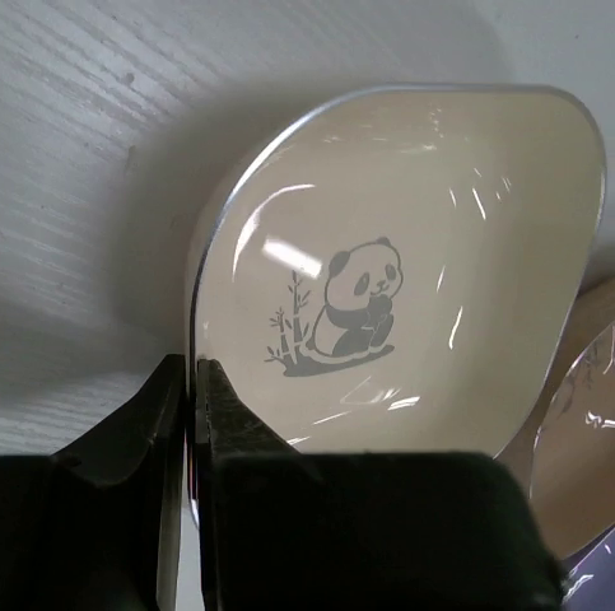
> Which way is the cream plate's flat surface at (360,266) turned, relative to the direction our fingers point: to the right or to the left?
Right
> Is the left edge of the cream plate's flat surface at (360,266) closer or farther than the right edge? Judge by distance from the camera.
Closer
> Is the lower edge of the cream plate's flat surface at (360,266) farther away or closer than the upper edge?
Farther away
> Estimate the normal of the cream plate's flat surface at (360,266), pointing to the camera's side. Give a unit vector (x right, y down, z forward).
(0.52, 0.37, -0.77)
